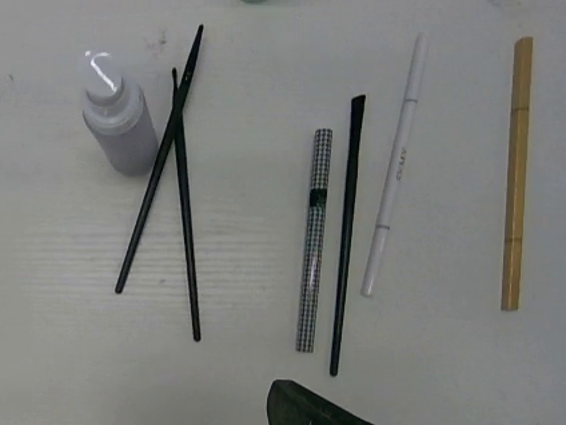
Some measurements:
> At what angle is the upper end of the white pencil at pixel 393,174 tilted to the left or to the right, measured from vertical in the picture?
13° to the right
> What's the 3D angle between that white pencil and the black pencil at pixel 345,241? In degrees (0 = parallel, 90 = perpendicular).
7°
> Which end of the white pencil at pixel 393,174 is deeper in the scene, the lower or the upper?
the upper end
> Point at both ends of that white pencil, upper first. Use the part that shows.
425,33 and 366,296
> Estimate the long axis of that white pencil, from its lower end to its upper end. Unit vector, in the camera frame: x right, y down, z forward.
[0.18, -0.95, 0.23]
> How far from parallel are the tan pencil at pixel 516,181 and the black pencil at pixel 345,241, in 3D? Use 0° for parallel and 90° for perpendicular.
3°
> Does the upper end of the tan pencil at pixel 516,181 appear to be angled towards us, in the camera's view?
no
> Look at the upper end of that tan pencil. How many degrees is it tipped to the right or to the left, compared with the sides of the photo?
3° to the right
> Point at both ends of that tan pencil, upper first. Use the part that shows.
524,37 and 510,310
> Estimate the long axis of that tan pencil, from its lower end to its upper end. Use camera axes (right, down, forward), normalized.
[0.01, -0.98, 0.21]
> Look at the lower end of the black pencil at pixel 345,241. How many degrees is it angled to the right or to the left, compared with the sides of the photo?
5° to the left
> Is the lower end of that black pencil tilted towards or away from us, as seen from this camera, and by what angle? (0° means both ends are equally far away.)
10° towards us
